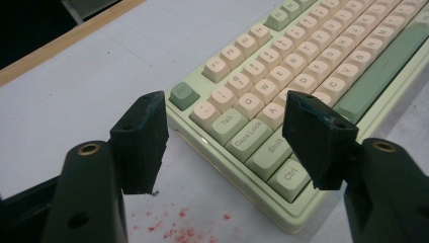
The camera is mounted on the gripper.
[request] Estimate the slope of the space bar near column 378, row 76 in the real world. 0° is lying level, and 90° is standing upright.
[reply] 0 degrees
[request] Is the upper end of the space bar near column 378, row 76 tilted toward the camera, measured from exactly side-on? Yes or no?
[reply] no
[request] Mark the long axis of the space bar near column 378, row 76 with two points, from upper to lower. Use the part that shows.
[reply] column 424, row 24 and column 343, row 116
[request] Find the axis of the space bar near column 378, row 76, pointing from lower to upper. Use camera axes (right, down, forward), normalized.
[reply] [0.72, -0.64, 0.29]
